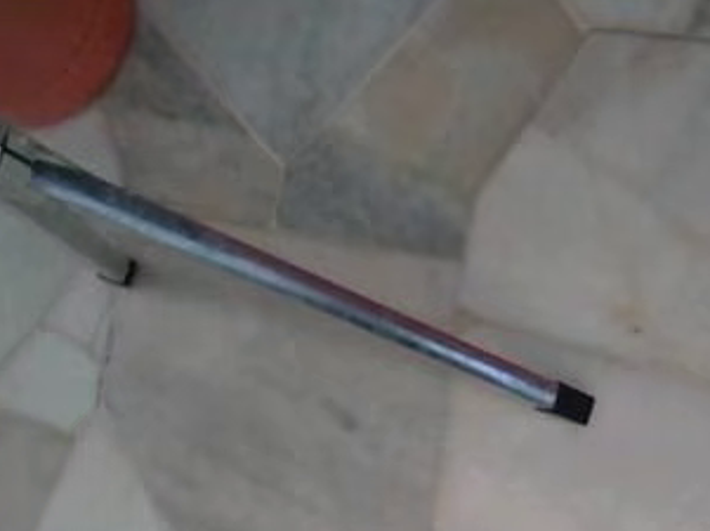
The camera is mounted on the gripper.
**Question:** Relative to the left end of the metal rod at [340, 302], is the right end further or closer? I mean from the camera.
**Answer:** Further.

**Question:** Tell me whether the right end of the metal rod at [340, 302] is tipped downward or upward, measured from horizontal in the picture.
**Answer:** Down.

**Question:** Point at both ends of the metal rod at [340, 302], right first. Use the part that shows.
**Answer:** [592, 411] and [25, 165]

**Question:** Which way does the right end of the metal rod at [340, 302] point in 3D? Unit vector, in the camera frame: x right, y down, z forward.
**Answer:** [0.86, 0.38, 0.34]

